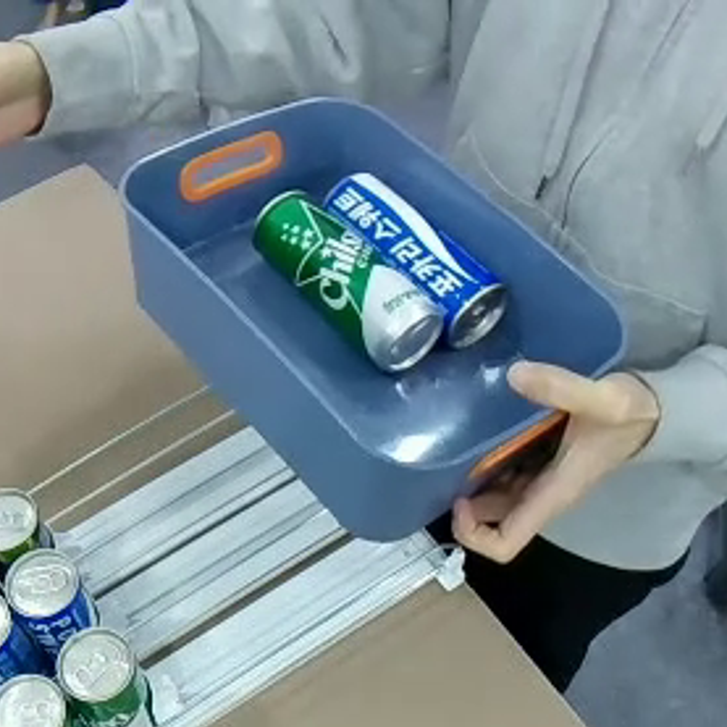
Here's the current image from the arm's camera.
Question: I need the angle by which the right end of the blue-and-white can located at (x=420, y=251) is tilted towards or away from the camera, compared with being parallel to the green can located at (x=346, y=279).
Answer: 2 deg away from the camera

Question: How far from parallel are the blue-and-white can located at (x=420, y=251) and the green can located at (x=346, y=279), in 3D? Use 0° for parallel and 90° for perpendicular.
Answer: 4 deg

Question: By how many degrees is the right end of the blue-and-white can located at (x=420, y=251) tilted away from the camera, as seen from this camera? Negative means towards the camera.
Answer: -27

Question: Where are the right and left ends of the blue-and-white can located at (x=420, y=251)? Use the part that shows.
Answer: (x=495, y=327) and (x=344, y=178)

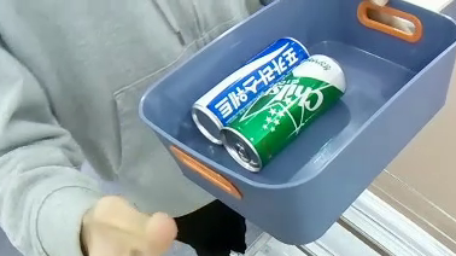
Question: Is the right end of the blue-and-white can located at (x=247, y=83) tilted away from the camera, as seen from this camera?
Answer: yes

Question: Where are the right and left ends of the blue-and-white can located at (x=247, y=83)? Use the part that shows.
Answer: (x=301, y=42) and (x=196, y=127)

